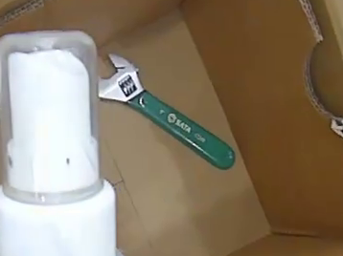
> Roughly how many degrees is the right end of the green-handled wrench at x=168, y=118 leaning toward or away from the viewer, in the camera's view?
Away by 9°
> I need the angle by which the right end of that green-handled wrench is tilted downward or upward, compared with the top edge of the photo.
Down by 36°
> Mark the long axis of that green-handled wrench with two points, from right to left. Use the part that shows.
x=233, y=166 and x=102, y=69
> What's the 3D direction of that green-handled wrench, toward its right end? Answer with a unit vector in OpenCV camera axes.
[0.80, 0.57, 0.18]
